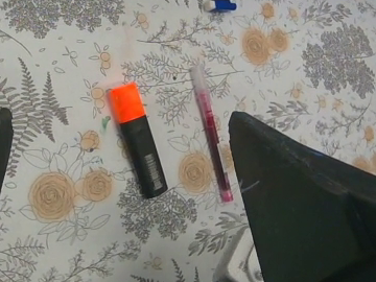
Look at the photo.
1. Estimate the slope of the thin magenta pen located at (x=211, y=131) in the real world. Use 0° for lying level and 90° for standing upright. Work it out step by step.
Ends: lower (x=226, y=202); upper (x=196, y=64)
Axis, upper to lower (right, down, forward): x=0.20, y=0.98, z=0.09
Up: x=0.57, y=-0.07, z=-0.82
Result: 2°
